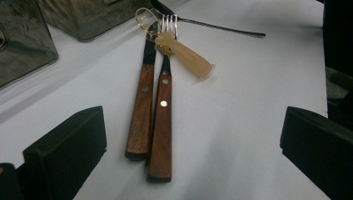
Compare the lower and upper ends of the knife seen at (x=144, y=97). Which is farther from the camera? Upper.
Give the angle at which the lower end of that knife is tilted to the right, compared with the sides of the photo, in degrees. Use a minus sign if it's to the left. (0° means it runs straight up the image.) -7
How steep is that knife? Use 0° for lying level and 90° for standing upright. 4 degrees.
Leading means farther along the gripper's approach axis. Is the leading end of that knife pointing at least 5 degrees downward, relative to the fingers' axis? Nope.
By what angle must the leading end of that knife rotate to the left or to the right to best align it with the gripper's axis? Turn it right by 2 degrees.
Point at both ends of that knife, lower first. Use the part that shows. (x=136, y=159) and (x=152, y=34)
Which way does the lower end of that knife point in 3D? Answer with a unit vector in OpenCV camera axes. [0.04, 0.73, -0.69]
